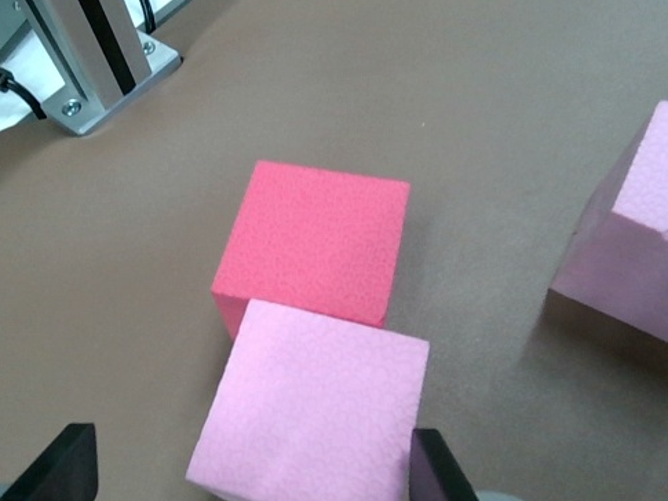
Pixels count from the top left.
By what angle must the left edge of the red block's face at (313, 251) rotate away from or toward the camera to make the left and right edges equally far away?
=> turn it 4° toward the camera
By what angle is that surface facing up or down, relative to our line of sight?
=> 29° up
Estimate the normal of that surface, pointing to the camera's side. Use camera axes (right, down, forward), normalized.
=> x=-0.03, y=-0.49, z=-0.87
